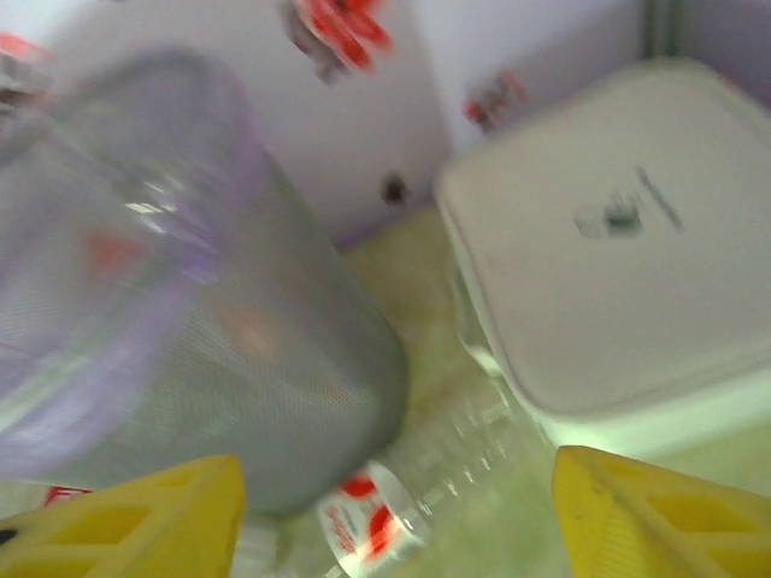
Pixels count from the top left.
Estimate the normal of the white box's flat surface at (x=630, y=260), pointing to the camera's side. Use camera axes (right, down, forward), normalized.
[-0.40, -0.52, -0.75]
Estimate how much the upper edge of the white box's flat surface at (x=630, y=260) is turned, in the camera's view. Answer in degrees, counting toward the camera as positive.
-35
